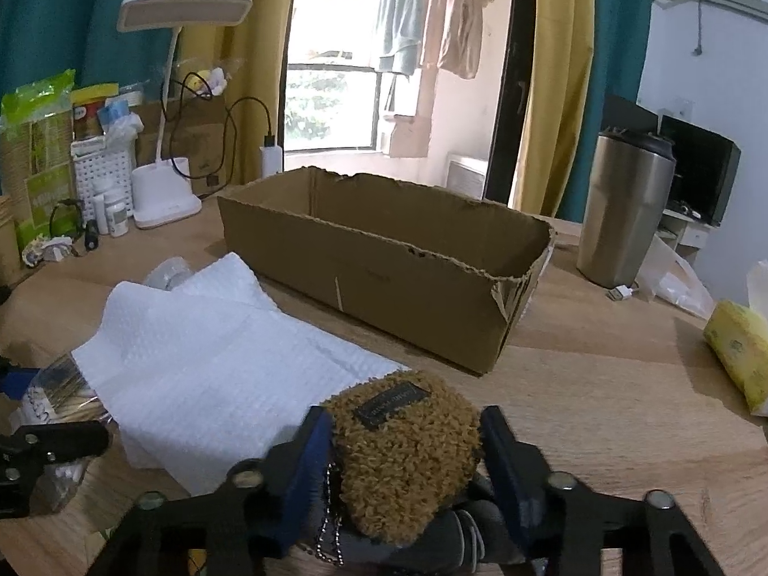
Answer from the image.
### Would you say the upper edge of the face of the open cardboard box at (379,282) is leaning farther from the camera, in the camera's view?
no

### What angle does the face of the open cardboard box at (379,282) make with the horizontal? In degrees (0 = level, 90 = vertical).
85°

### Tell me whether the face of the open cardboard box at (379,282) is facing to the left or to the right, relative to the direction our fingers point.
left

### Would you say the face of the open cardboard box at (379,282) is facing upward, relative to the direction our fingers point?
no

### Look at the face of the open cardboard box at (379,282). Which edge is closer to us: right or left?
the right edge

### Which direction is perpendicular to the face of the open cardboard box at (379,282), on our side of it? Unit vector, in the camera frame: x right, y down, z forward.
(-0.57, 0.48, -0.67)

